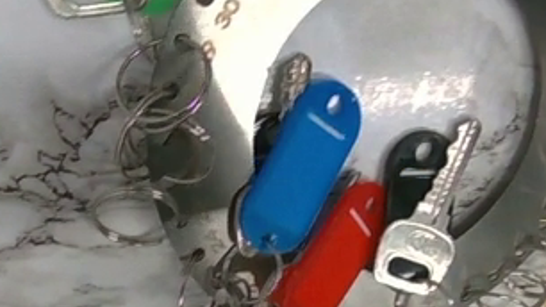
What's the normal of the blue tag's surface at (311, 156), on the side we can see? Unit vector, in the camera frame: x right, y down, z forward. [0.50, 0.07, -0.86]
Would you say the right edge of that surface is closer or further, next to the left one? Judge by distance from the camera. further
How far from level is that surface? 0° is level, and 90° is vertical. 20°
